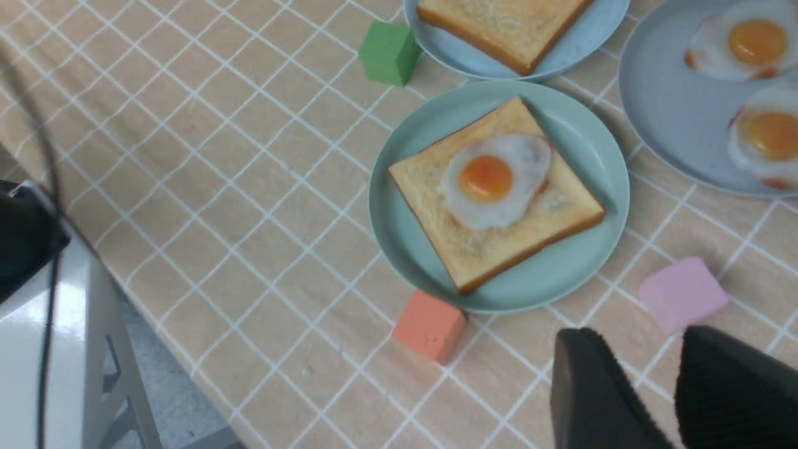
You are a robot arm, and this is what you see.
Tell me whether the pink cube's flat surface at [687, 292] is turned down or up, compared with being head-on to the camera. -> Up.
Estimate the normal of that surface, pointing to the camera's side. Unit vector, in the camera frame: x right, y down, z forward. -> [-0.20, -0.38, -0.90]
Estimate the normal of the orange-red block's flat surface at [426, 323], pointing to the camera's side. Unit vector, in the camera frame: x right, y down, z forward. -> [-0.24, -0.33, -0.91]
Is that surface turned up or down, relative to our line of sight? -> Up.
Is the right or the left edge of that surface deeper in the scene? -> Left.
